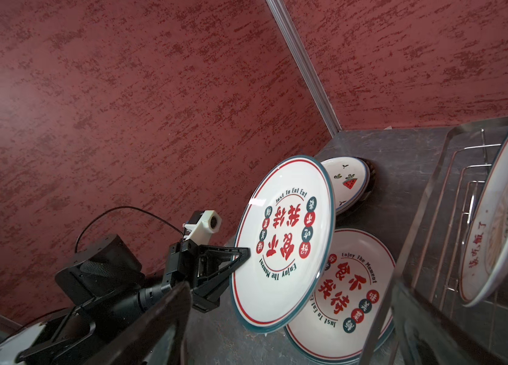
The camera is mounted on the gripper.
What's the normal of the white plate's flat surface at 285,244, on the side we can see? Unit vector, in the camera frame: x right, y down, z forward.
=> x=-0.84, y=-0.39, z=-0.38
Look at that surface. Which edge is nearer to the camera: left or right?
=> right
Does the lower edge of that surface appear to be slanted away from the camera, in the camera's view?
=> nope
